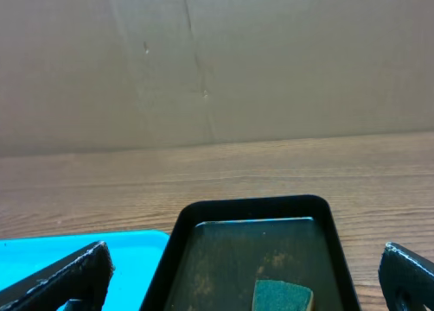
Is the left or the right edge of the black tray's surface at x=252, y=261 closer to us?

the right edge

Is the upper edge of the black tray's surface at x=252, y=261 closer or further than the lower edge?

further

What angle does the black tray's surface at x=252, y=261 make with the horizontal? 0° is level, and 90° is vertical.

2°

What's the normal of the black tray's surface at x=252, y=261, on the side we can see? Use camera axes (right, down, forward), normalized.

x=-0.17, y=-0.88, z=-0.44

